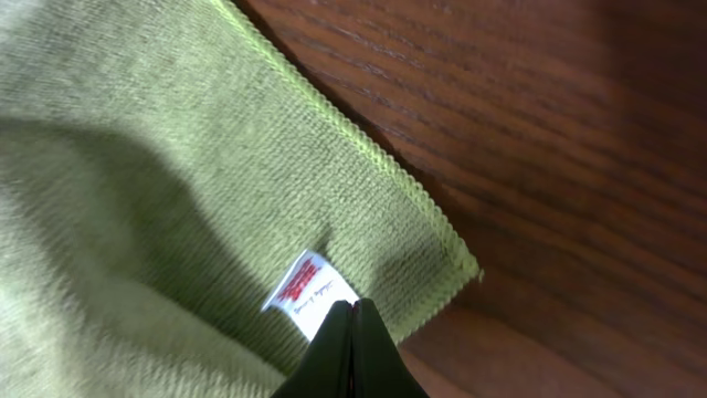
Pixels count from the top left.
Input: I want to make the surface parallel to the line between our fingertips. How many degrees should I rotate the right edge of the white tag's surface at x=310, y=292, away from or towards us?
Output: Turn it 8 degrees away from us
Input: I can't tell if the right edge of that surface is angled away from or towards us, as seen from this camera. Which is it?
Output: Towards us
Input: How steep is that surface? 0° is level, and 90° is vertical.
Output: 3 degrees
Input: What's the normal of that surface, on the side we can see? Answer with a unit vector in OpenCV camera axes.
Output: [-0.14, 0.02, -0.99]
